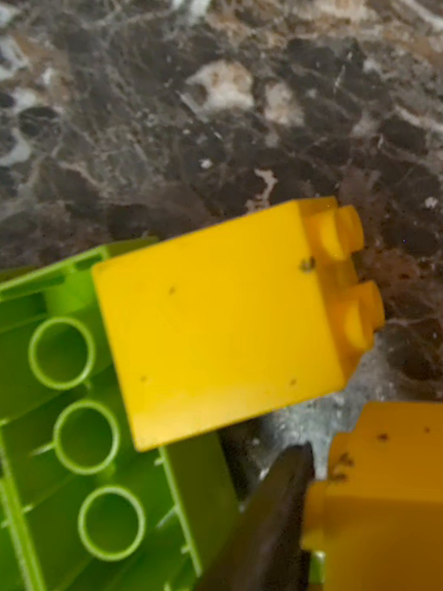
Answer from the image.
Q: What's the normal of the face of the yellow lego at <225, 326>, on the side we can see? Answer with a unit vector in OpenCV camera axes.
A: x=-0.38, y=0.17, z=-0.91
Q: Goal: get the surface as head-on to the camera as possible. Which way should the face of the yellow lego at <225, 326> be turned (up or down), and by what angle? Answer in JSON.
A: {"turn": "up", "degrees": 13}
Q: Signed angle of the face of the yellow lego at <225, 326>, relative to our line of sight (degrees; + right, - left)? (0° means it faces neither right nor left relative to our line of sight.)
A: -23
